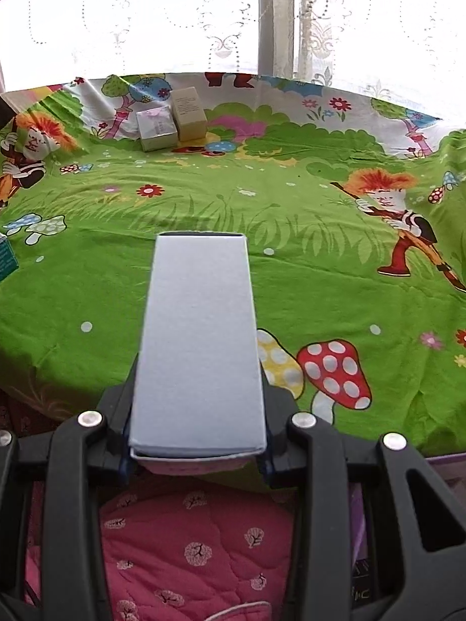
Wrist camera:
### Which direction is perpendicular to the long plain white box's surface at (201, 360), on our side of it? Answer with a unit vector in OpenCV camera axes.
(0.07, -0.57, -0.82)

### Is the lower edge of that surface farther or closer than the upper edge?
closer

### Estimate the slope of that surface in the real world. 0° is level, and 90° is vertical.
7°

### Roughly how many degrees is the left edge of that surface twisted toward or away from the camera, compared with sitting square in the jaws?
1° away

